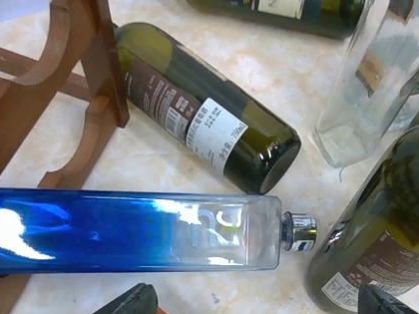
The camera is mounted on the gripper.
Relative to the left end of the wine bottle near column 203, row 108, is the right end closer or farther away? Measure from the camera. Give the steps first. Ends: right column 284, row 174; left column 111, row 33
Axis, left to right (right, down, forward): (0.73, 0.60, -0.33)
Result: closer
